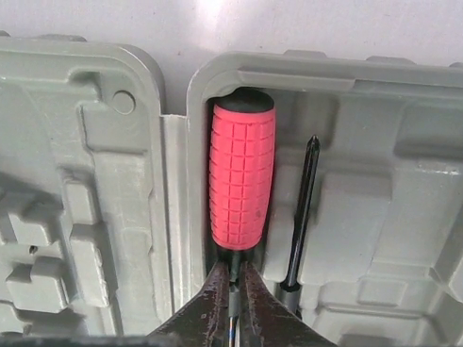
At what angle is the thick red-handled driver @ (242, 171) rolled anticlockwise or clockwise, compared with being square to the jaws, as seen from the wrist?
2 degrees clockwise
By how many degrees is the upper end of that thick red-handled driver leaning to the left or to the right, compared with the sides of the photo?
3 degrees right
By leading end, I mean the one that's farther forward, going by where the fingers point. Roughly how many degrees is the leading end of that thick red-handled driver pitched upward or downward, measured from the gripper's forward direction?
70 degrees up
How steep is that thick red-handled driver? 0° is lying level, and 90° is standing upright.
1 degree
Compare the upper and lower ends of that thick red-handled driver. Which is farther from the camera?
lower
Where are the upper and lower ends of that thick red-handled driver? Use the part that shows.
(246, 88) and (238, 250)
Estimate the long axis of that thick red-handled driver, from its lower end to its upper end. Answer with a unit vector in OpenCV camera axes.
(0.03, -0.92, -0.39)
